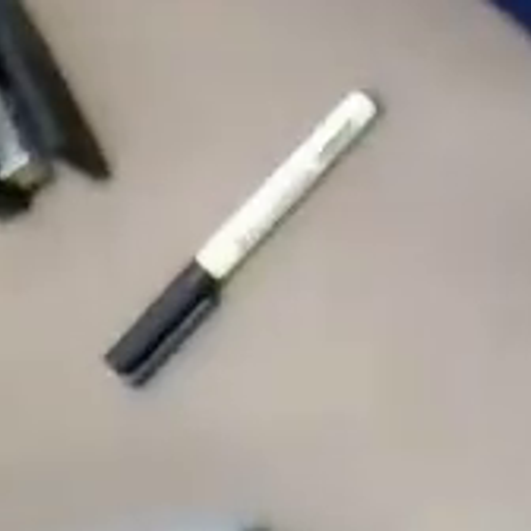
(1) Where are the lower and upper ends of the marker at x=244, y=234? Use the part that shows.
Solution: x=118, y=374 and x=368, y=96
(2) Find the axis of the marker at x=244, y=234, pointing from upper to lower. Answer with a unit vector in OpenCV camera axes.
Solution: x=-0.68, y=0.73, z=-0.03
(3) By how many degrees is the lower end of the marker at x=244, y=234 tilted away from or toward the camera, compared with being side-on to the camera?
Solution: 2 degrees toward
